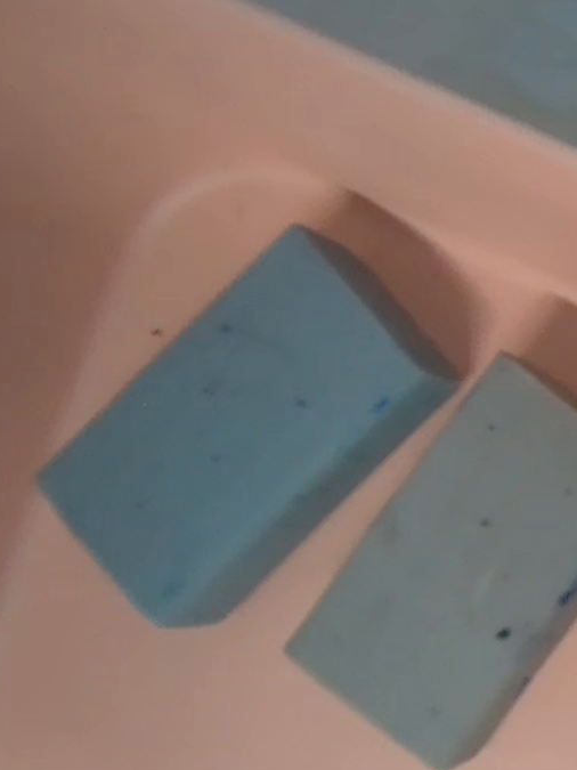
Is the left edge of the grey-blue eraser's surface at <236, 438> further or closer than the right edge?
Further
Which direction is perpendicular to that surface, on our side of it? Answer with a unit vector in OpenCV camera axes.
[-0.64, -0.11, -0.76]
